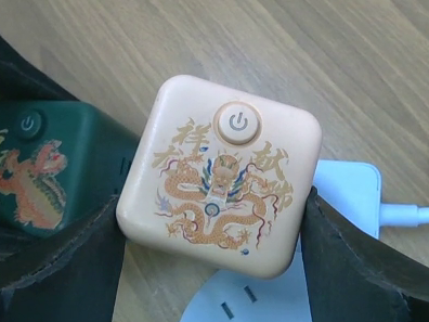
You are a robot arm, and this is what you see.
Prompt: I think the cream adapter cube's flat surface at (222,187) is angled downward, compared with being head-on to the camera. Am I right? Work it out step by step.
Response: Normal (right, down, forward): (-0.01, -0.22, -0.98)
Result: Nope.

